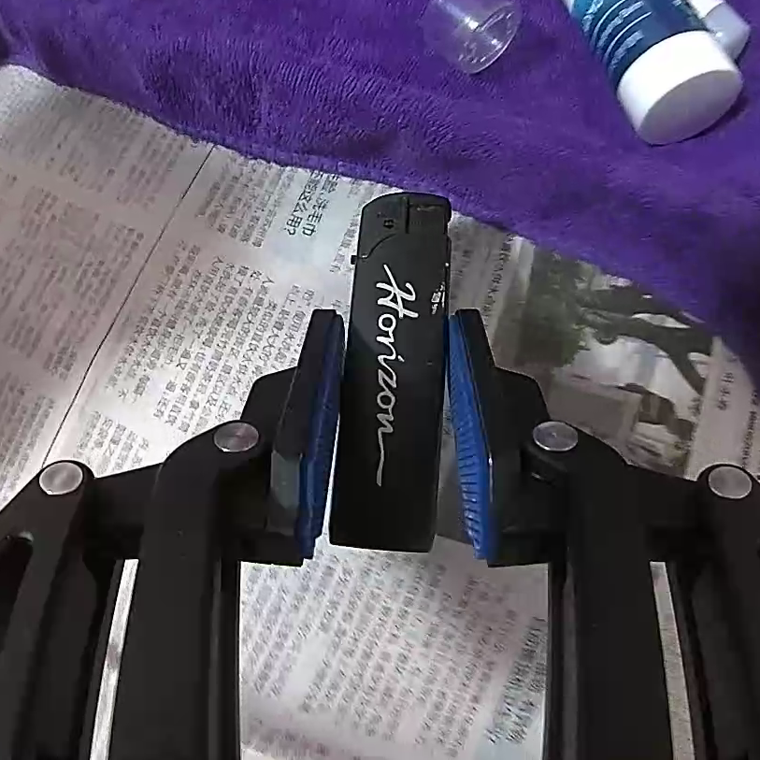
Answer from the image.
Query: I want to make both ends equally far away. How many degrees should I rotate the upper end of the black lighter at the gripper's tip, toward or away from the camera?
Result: turn it toward the camera by 11°
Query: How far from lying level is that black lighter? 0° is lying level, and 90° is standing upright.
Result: 1°
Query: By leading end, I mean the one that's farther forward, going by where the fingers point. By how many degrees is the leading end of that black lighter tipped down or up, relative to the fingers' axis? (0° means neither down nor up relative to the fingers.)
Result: up by 46°
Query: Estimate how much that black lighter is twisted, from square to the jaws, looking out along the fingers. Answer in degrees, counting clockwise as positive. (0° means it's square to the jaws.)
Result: 5
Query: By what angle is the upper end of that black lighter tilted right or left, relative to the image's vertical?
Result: right by 4°
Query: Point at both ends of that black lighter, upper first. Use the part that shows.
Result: (405, 192) and (380, 549)
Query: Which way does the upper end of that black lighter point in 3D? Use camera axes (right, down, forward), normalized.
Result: x=0.07, y=-0.98, z=0.16
